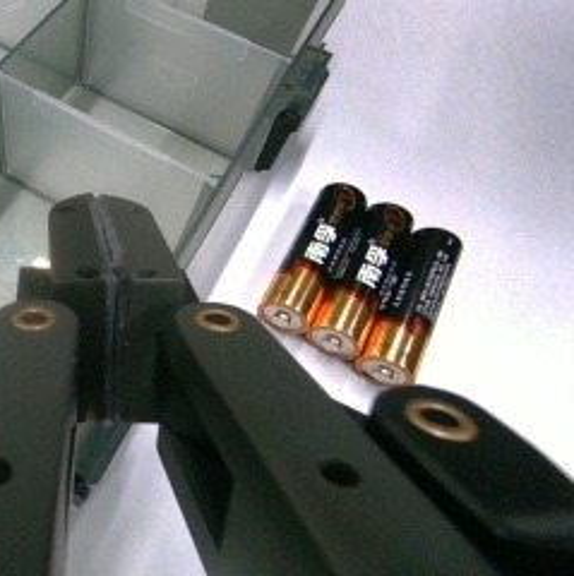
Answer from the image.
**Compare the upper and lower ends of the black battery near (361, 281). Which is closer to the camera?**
the lower end

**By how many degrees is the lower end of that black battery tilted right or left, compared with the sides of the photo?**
24 degrees left

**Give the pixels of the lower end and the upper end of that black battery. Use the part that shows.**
(328, 353) and (396, 204)

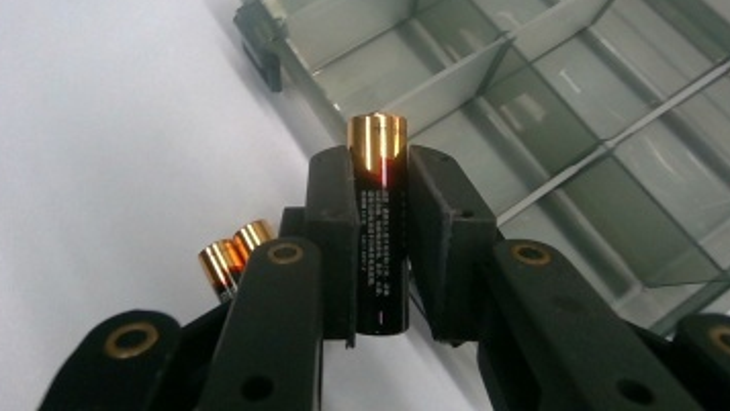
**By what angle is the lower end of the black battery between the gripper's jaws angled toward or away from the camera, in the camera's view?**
1 degree toward the camera

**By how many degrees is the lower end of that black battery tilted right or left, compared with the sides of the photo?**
1 degree right

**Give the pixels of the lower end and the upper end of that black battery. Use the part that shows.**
(383, 334) and (379, 113)

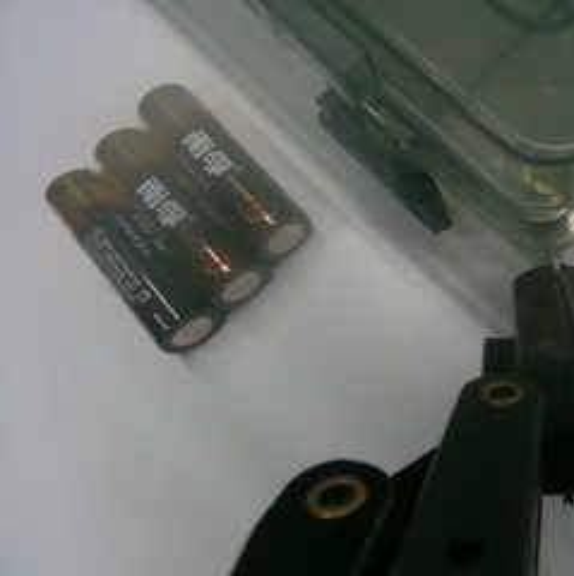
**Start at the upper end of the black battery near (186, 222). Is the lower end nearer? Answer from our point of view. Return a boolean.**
true

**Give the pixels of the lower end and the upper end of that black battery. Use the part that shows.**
(250, 298) and (112, 134)

